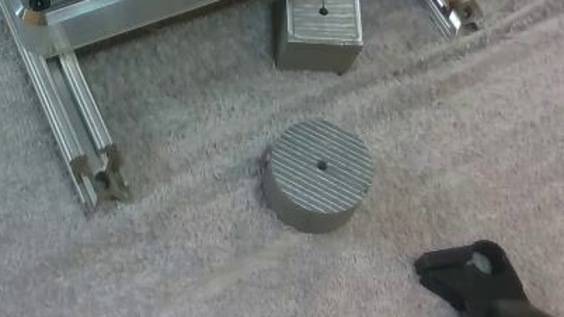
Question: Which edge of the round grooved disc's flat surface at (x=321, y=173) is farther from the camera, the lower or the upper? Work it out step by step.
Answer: Normal (right, down, forward): x=0.17, y=-0.41, z=-0.90
Result: The upper edge

